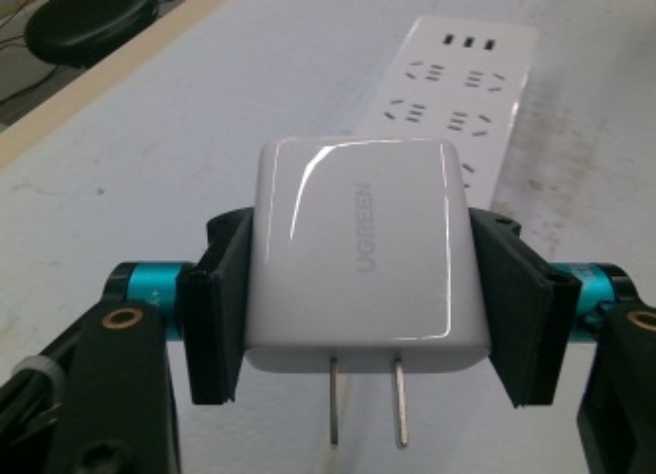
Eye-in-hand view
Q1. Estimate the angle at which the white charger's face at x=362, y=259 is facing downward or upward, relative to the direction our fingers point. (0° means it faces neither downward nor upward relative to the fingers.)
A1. upward by 44 degrees

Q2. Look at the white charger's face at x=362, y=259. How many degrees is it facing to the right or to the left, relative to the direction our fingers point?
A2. to the left by 2 degrees

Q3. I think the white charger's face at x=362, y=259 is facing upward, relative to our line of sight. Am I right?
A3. yes

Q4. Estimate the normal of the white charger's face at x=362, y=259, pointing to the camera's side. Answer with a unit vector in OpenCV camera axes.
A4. x=-0.01, y=-0.45, z=-0.89

